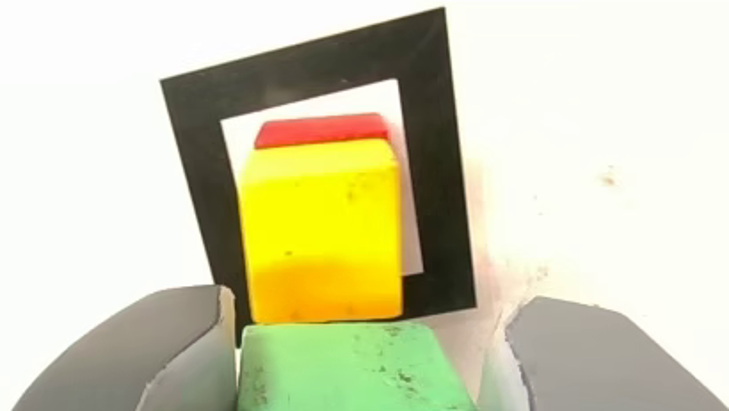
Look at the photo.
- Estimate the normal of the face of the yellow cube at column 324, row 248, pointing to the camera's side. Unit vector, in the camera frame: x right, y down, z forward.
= (0.03, 0.23, -0.97)
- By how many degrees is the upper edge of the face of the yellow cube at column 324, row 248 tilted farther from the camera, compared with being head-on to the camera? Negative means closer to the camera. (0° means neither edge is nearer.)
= -17
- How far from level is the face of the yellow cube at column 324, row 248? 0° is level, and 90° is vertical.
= 2°
